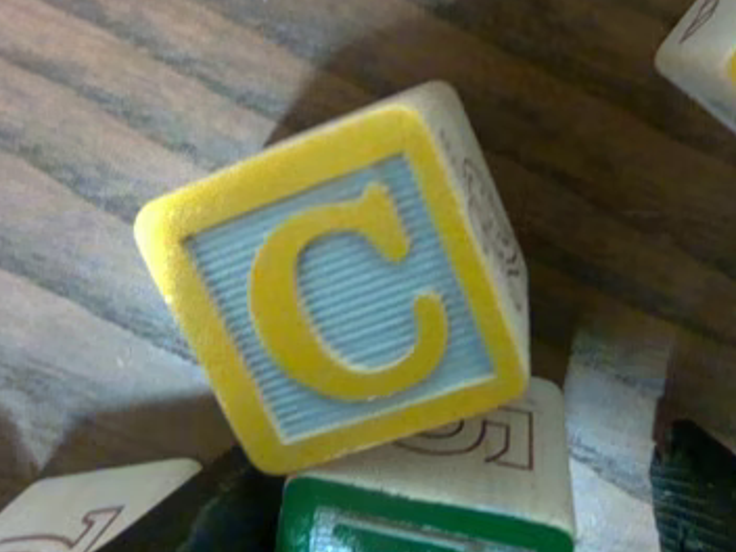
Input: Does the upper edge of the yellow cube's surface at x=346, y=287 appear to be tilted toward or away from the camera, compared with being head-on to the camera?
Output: toward
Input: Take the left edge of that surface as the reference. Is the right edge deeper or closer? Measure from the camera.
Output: closer
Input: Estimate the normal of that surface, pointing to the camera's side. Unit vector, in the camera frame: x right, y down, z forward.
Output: [-0.21, 0.32, -0.92]
